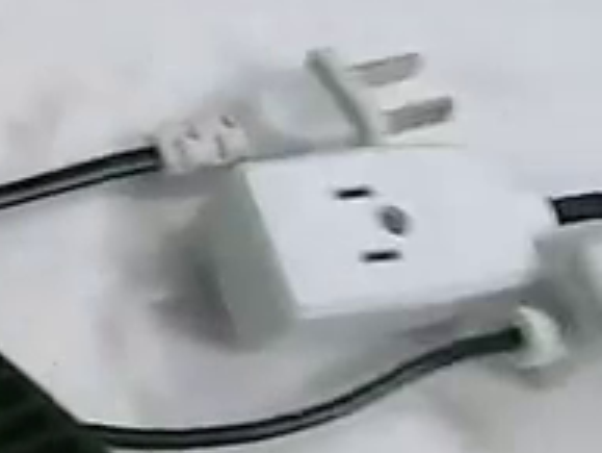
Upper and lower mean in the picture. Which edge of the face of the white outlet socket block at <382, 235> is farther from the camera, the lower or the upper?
the upper edge
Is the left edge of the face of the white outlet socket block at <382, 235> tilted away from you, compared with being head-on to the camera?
nope
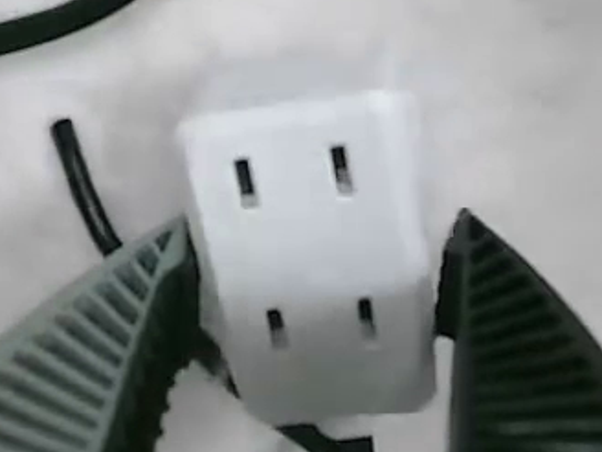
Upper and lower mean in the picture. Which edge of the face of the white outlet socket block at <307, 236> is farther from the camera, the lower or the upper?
the lower edge
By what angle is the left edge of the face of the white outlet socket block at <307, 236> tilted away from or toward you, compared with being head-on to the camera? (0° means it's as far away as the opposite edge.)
away from me by 2°
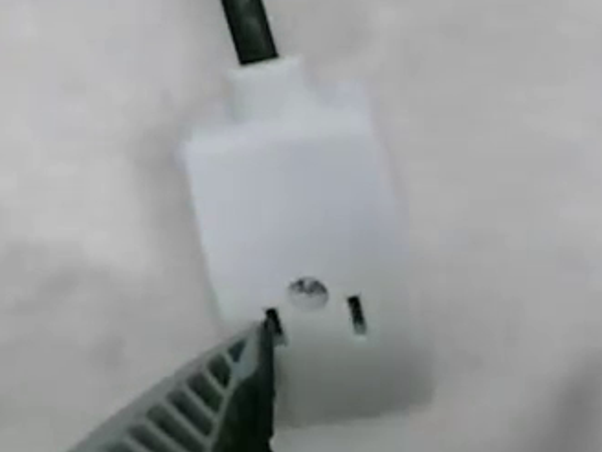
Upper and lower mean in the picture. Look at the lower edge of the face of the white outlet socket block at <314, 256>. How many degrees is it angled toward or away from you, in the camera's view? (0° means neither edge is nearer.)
away from me by 29°
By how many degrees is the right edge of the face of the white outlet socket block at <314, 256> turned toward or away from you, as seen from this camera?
0°
